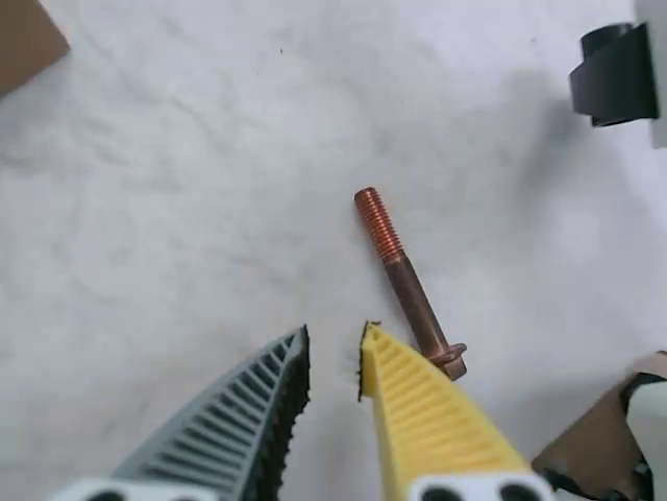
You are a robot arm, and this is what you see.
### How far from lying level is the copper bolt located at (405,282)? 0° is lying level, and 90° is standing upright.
1 deg

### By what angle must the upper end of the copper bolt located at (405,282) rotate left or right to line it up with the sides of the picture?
turn it right by 26 deg

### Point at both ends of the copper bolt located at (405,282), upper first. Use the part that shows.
(360,190) and (452,381)

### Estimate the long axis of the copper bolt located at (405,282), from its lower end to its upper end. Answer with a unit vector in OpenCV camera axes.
x=-0.43, y=-0.90, z=0.07

